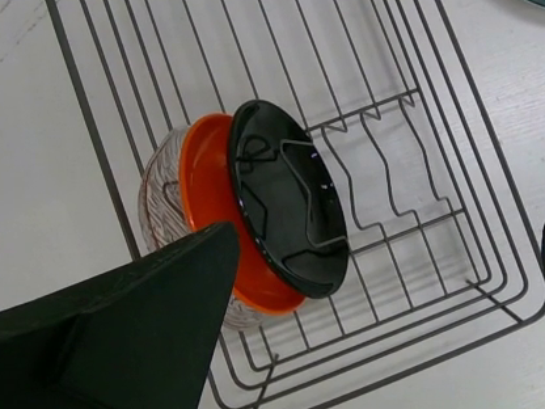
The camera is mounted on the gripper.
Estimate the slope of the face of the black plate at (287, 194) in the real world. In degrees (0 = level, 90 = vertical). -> 62°
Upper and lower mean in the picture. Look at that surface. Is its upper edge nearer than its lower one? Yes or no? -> no
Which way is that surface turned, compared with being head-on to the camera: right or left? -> right
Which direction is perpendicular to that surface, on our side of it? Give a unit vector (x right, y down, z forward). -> x=0.74, y=-0.28, z=-0.62
